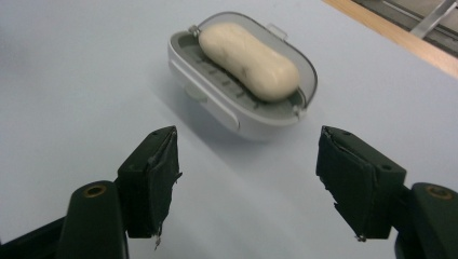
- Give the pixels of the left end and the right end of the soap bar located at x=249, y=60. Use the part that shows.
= x=203, y=27 and x=294, y=92
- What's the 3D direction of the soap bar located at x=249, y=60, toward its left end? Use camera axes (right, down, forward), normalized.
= x=-0.71, y=-0.63, z=0.32
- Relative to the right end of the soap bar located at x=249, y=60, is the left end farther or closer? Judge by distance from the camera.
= farther
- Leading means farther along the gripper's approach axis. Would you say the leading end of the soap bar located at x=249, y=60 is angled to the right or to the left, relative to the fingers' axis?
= left
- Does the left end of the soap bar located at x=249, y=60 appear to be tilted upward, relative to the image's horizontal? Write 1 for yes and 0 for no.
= 1
